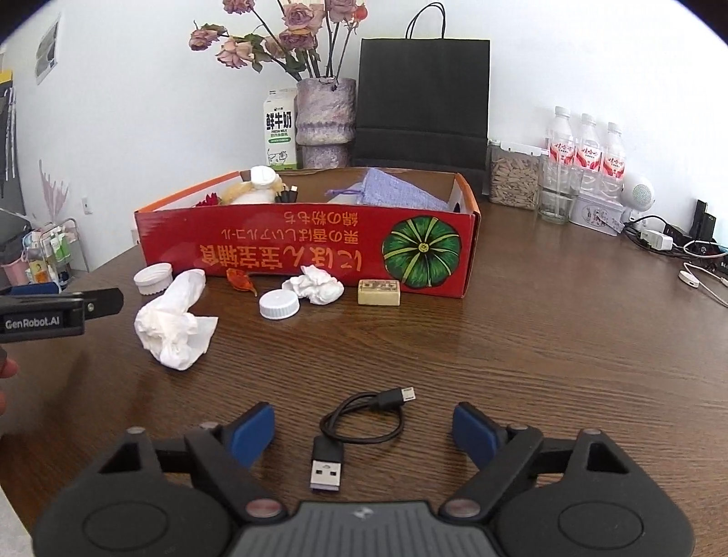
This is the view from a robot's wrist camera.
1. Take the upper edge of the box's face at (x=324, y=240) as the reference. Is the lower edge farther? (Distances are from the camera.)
Yes.
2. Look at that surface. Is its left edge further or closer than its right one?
Further.
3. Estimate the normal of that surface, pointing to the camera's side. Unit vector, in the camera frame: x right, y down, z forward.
x=-0.19, y=0.48, z=-0.86
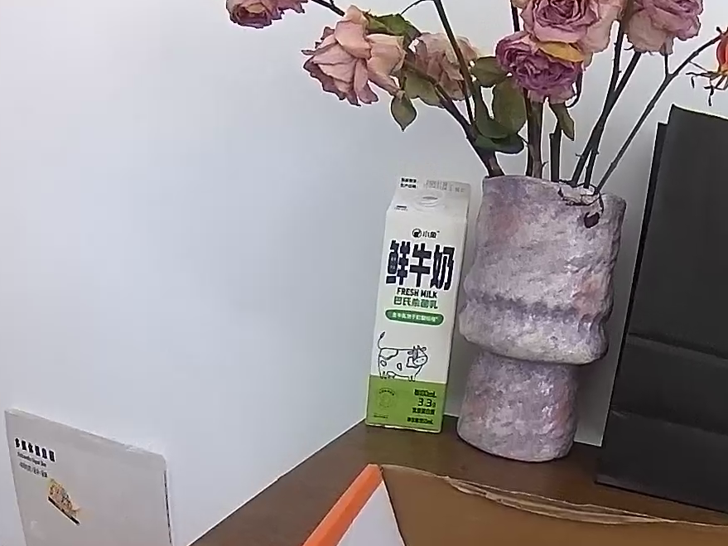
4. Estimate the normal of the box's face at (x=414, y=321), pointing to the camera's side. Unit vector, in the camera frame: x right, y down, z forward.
x=-0.17, y=0.06, z=-0.98
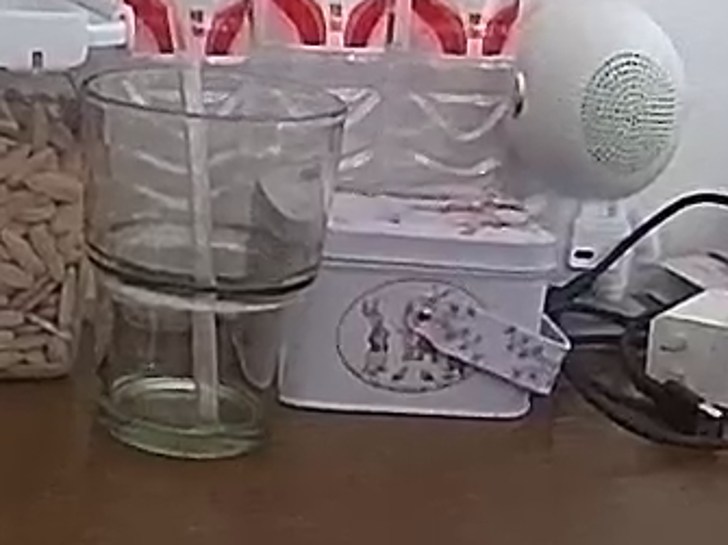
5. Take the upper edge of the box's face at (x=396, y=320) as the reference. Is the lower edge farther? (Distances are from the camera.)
Yes.
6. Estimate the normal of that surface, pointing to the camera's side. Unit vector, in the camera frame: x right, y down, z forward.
x=0.30, y=0.21, z=-0.93
